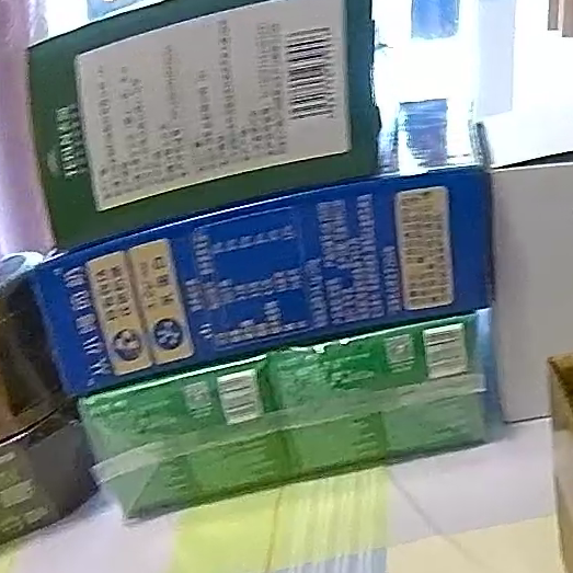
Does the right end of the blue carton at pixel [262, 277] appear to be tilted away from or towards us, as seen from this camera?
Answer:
Towards us.
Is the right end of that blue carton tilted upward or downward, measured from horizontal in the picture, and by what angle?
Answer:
13° upward.
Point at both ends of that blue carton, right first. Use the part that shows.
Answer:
[491, 237] and [41, 341]
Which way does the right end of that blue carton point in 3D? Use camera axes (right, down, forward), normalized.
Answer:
x=0.97, y=-0.15, z=-0.19
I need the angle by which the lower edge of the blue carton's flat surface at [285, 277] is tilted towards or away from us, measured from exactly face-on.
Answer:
23° away from us.
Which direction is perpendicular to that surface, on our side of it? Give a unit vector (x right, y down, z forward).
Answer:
x=-0.11, y=0.39, z=-0.91
